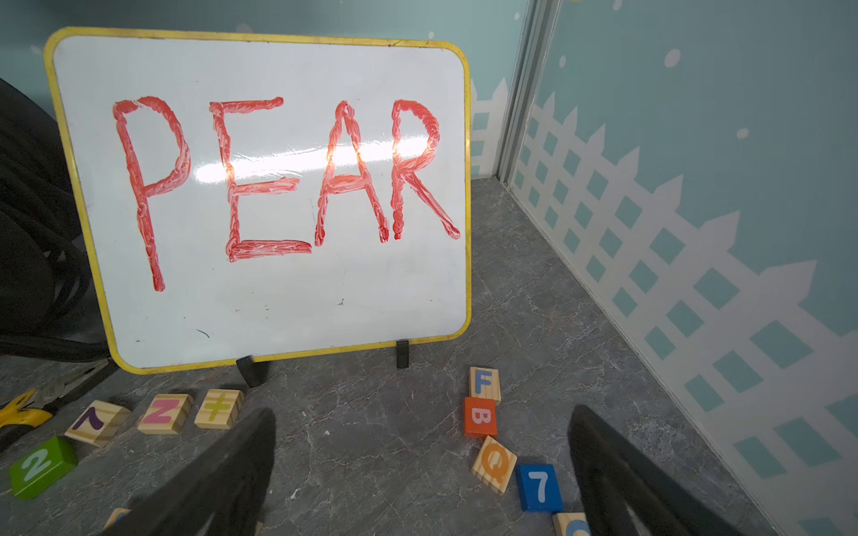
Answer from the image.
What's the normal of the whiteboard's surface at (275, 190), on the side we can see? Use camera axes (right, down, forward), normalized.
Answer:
(0.19, 0.19, -0.96)
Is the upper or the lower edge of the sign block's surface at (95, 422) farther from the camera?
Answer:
the upper edge
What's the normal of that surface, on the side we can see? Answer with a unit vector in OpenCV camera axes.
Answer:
(0.10, -0.69, -0.72)
